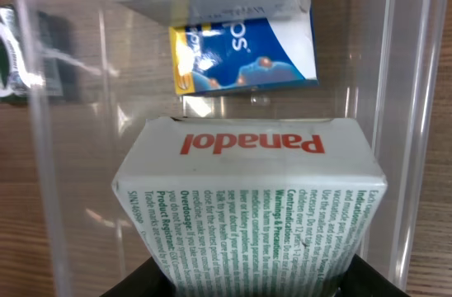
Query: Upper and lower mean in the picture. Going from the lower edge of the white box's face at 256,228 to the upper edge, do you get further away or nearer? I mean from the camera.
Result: Nearer
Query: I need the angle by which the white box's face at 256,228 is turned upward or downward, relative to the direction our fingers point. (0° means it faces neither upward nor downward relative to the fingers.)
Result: 7° down
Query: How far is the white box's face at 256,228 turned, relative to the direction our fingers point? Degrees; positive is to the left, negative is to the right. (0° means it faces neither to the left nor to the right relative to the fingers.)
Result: -1
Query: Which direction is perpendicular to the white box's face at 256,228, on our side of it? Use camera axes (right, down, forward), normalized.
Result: [-0.10, 0.53, -0.84]
